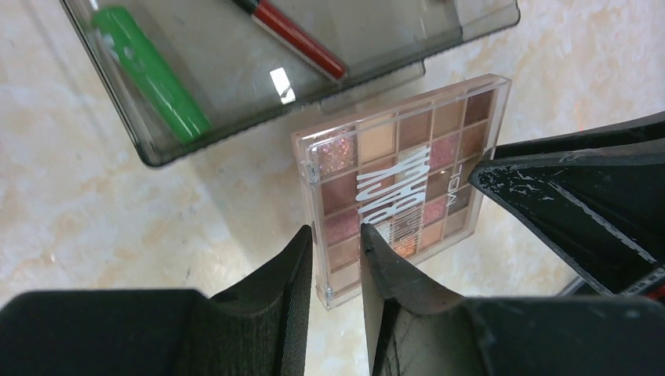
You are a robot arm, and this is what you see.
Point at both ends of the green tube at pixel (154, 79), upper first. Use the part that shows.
(101, 9) and (198, 137)

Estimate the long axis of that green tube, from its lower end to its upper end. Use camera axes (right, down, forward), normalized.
(-0.48, -0.78, -0.40)

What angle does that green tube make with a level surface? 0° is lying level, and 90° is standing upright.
3 degrees

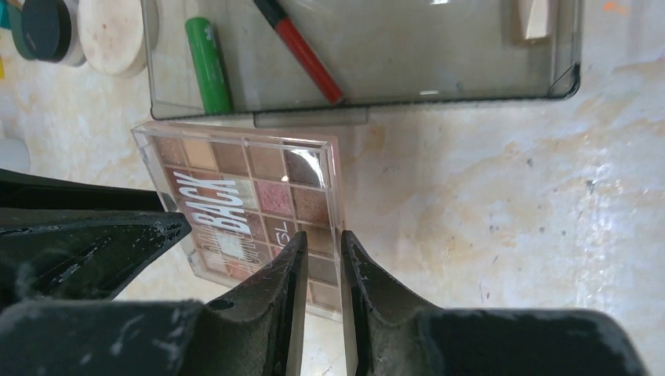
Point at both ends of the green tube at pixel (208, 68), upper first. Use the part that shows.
(197, 17) and (218, 114)

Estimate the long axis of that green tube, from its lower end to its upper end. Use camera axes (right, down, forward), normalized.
(-0.19, -0.98, -0.09)

